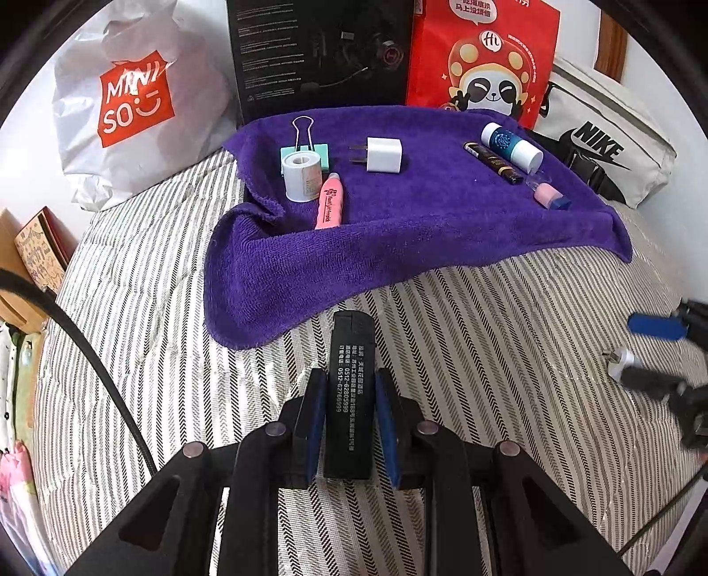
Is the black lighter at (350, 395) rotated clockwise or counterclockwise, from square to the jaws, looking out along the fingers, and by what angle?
4° clockwise
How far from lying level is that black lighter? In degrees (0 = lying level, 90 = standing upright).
2°
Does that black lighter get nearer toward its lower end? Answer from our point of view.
Yes
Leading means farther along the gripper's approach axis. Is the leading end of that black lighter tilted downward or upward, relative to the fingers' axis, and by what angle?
46° upward
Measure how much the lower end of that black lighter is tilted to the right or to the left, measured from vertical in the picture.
3° to the left
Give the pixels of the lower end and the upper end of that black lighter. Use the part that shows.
(346, 479) and (354, 310)
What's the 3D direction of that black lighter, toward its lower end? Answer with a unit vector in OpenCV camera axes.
[-0.04, 0.84, -0.55]
